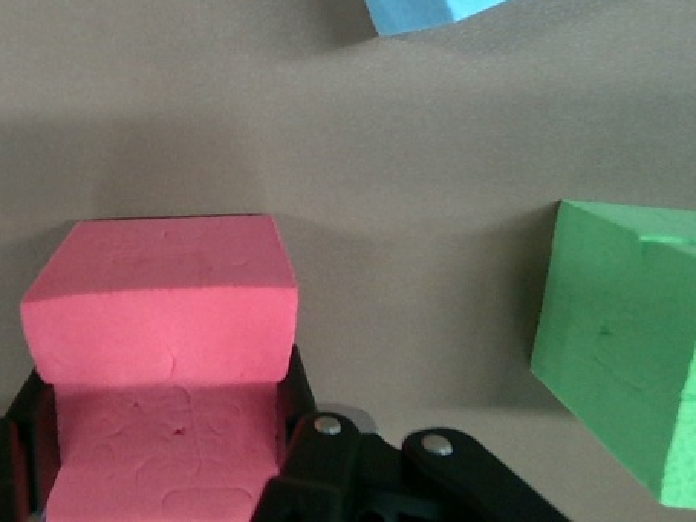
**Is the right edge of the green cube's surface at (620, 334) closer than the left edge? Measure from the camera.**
Yes

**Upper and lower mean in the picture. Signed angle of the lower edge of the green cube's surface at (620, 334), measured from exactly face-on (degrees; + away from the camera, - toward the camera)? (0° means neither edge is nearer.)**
-3

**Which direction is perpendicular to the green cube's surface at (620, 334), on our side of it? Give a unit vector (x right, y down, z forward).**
[-0.97, -0.08, -0.22]

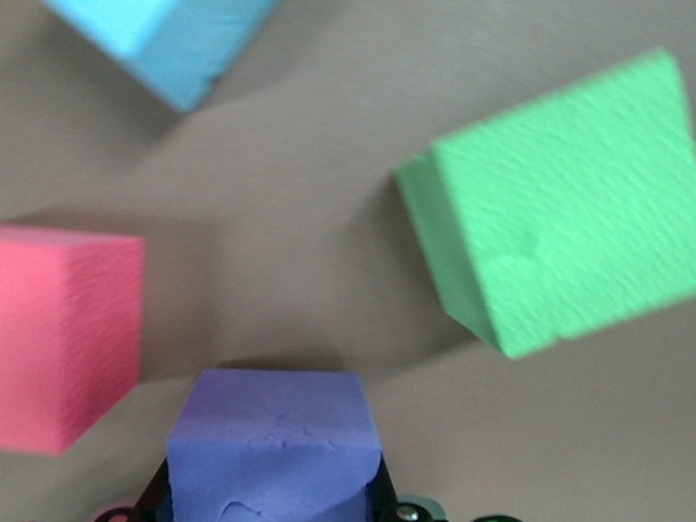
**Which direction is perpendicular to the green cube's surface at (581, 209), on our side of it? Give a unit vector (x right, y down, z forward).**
[0.05, 0.07, -1.00]

